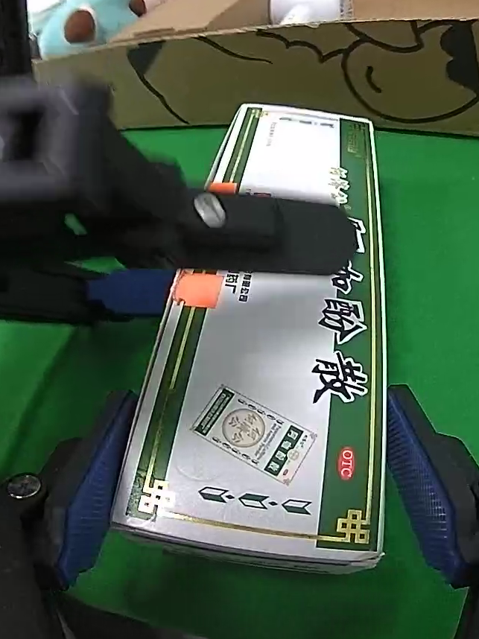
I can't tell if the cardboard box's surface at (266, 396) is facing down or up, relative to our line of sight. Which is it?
Up
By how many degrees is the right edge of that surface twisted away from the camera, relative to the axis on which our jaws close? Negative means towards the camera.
2
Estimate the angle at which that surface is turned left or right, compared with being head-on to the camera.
Right by 4 deg
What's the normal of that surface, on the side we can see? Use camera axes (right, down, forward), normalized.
x=0.01, y=-0.57, z=-0.82
